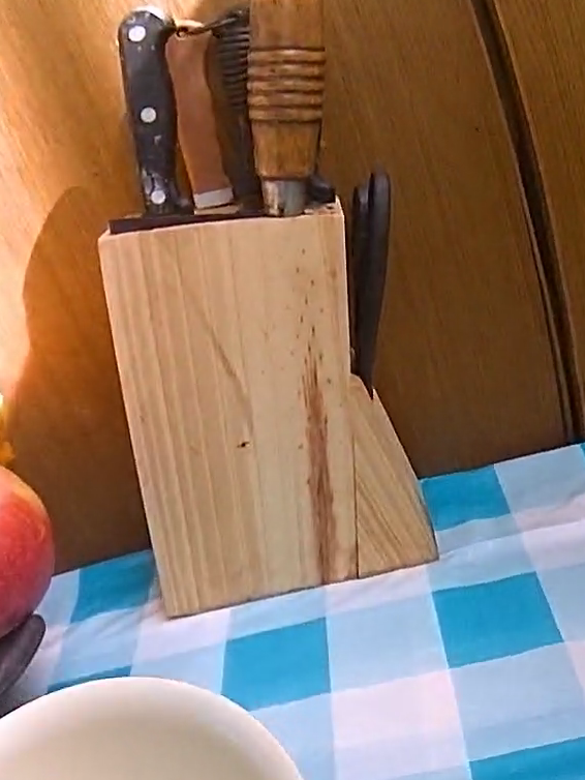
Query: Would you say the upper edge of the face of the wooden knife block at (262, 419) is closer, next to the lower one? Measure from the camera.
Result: yes
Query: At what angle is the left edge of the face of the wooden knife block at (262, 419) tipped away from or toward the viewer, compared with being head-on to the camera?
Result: away by 3°
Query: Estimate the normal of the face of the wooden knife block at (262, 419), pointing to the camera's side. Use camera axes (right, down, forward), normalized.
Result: [-0.02, 0.37, -0.93]
